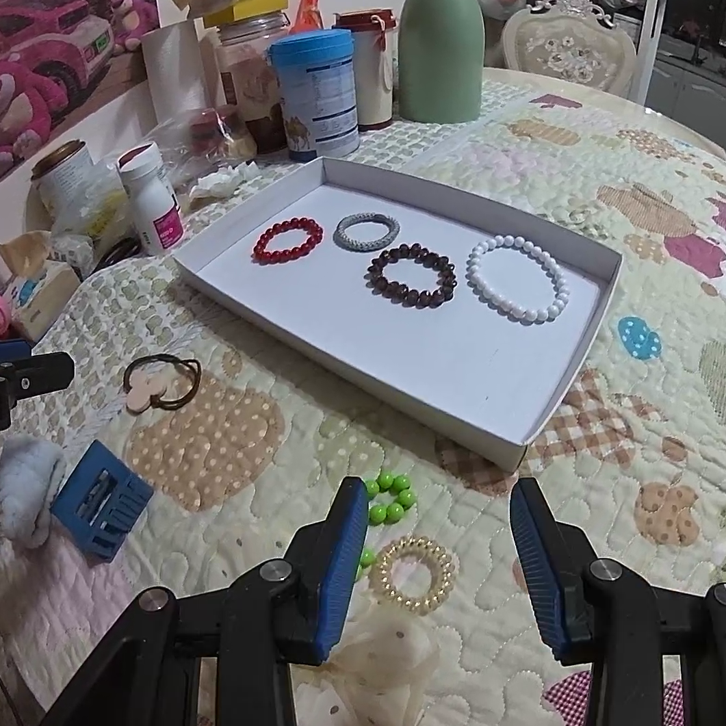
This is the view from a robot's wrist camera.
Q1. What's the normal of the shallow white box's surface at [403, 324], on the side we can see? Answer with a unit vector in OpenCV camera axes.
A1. x=-0.12, y=-0.61, z=-0.78

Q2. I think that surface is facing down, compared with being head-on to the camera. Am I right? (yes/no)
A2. No

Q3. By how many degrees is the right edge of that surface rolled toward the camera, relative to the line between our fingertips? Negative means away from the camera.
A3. 0

